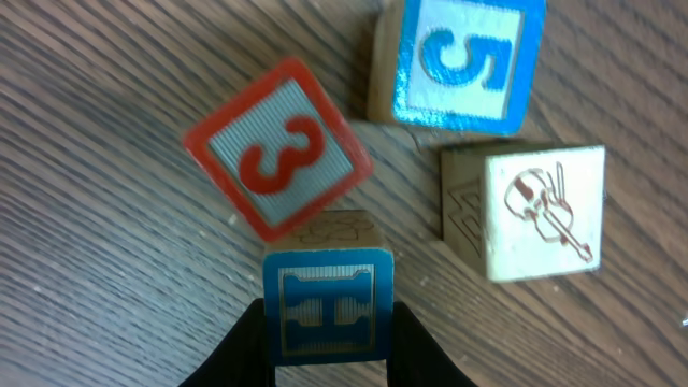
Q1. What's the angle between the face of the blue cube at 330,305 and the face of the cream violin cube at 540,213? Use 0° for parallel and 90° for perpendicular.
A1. 3 degrees

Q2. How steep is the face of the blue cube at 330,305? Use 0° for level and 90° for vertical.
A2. 2 degrees

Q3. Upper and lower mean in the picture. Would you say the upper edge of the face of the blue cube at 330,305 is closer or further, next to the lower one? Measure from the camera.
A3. closer

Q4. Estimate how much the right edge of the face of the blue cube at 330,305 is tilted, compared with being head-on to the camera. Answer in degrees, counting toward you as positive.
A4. -4

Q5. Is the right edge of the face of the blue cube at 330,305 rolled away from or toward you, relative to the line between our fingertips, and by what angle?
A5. away by 5 degrees

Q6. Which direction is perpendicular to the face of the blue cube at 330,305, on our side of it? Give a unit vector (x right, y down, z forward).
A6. [0.09, 0.25, -0.97]

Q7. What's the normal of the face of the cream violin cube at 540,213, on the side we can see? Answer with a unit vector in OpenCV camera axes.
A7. [0.10, 0.19, -0.98]

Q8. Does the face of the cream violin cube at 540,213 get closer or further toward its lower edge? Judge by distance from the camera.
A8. further

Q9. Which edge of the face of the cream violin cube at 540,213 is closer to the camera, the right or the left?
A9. left

